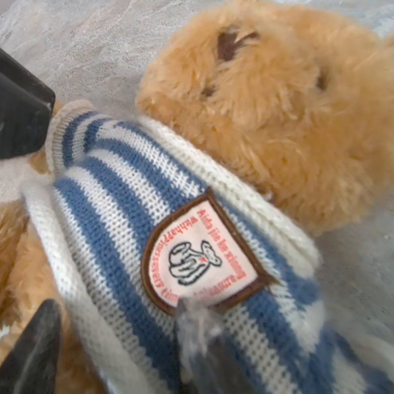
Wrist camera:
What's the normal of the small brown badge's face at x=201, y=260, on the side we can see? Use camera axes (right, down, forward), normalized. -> [0.13, -0.32, -0.94]
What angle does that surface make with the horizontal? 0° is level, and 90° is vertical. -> 20 deg
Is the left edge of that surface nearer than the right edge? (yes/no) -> yes
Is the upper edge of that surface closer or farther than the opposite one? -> farther
